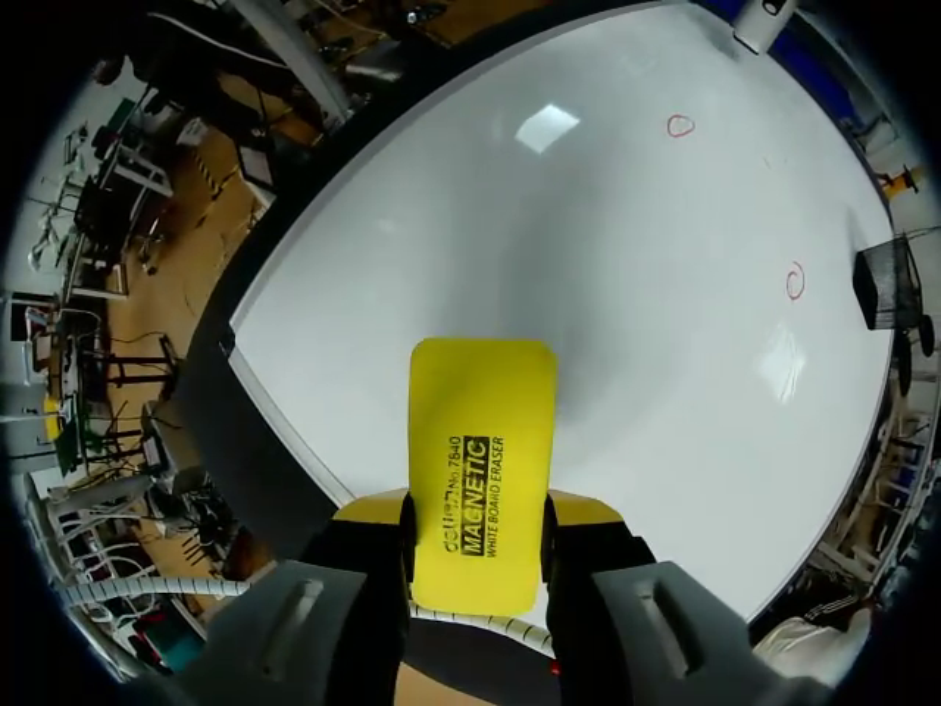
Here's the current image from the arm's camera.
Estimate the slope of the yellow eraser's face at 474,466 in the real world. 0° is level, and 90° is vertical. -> 7 degrees
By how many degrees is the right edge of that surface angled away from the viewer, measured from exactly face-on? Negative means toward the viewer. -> -4
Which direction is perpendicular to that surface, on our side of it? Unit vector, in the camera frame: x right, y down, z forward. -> x=-0.09, y=-0.12, z=-0.99
